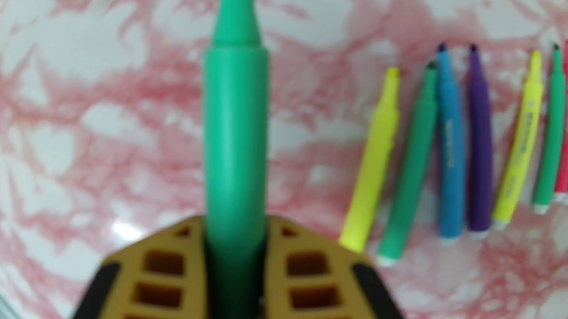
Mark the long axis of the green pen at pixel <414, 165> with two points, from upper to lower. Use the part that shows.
<431, 61> and <383, 265>
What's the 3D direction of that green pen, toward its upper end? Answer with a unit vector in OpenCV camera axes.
x=0.26, y=-0.97, z=-0.01
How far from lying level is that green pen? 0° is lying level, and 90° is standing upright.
1 degree
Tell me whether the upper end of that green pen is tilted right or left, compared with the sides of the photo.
Right
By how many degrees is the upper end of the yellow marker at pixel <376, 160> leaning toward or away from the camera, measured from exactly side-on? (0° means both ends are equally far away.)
Away from the camera by 4 degrees
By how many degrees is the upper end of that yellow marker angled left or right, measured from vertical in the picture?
Right by 14 degrees
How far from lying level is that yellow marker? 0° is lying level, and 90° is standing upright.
2 degrees
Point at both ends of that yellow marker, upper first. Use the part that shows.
<394, 67> and <348, 250>
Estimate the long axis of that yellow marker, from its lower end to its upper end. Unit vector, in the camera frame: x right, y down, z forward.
x=0.26, y=-0.97, z=0.00
